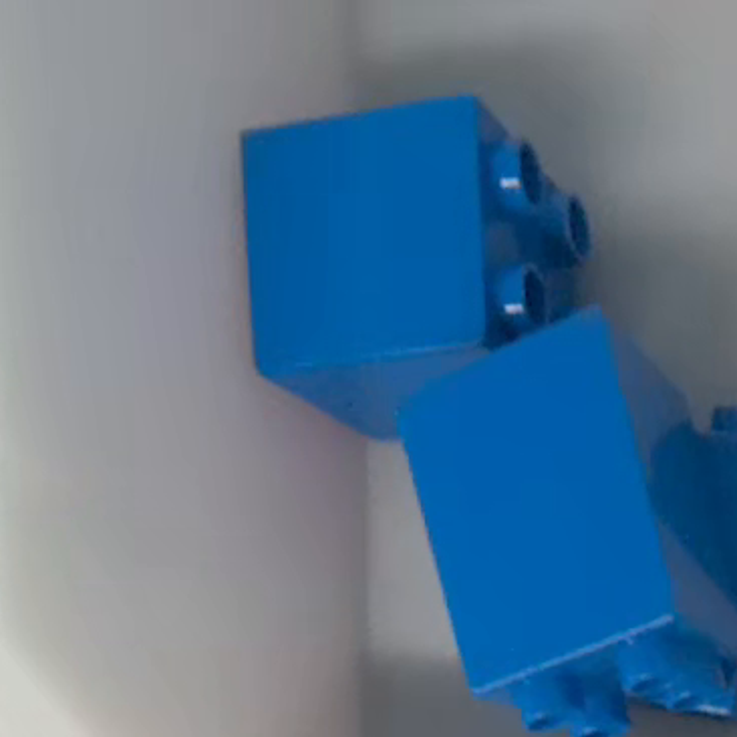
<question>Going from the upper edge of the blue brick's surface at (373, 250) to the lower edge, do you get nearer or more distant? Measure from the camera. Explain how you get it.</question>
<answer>Normal (right, down, forward): x=-0.53, y=-0.30, z=-0.79
Result: nearer</answer>
